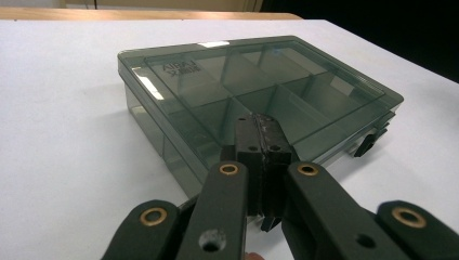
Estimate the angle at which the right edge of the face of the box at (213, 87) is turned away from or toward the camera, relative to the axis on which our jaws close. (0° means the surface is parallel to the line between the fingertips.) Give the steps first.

Normal (right, down, forward): x=0.23, y=-0.75, z=-0.62
Line between the fingertips: x=1.00, y=0.00, z=0.00
Result: 13 degrees away

